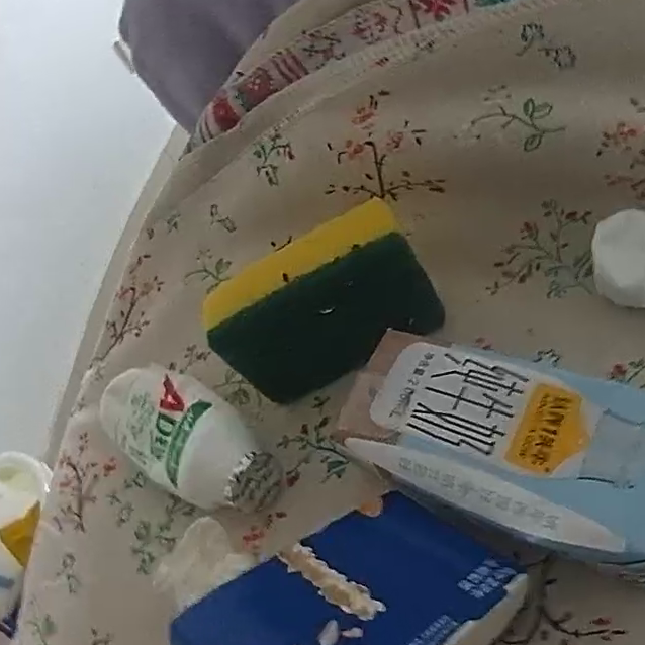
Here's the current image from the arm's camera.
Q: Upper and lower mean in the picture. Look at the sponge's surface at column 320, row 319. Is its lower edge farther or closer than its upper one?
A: Farther.
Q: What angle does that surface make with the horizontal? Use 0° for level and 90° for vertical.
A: 90°.
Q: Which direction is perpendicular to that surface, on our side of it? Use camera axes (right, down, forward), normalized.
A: x=0.15, y=0.67, z=-0.73
